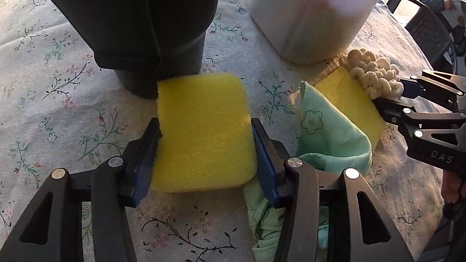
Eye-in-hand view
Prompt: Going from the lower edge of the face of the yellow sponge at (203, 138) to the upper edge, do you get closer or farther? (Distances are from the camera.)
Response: Farther

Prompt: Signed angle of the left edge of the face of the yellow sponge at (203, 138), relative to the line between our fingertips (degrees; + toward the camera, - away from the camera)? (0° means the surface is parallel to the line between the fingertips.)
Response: -1

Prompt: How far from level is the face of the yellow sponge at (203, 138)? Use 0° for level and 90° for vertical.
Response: 6°

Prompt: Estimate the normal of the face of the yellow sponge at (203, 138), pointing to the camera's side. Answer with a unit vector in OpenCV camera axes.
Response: x=0.12, y=-0.26, z=-0.96

